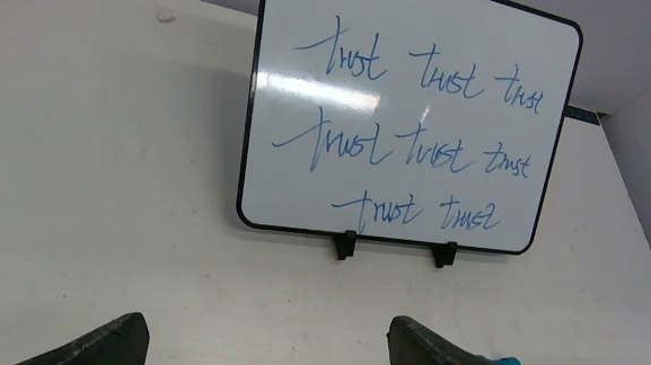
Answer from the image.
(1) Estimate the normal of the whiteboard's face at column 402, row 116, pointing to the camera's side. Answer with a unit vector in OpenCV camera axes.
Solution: x=0.37, y=0.06, z=-0.93
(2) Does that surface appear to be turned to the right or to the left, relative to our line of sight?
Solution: To the right
